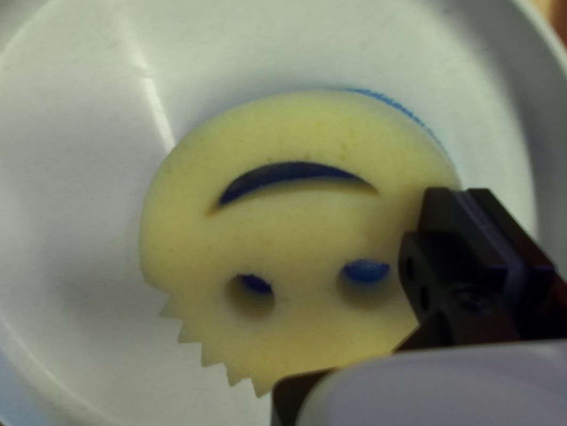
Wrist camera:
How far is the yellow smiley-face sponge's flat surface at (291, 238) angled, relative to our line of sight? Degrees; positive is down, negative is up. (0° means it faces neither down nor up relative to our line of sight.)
25
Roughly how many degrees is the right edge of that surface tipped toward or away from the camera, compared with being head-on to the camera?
away by 1°
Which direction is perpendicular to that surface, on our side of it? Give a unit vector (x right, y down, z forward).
[0.00, 0.38, -0.93]
